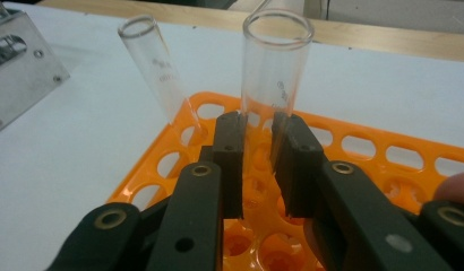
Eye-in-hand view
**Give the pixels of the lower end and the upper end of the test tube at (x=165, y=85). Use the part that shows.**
(x=194, y=143) and (x=131, y=18)

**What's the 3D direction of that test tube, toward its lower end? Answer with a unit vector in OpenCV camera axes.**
[0.14, 0.54, 0.83]

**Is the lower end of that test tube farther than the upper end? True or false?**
true

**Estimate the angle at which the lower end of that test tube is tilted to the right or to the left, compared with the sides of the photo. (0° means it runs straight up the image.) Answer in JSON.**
{"direction": "right", "degrees": 27}

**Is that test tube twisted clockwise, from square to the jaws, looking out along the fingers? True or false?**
false

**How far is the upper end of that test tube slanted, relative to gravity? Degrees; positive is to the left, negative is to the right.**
5

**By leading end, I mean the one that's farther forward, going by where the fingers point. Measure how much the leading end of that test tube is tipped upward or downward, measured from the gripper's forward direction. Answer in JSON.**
{"direction": "down", "degrees": 51}

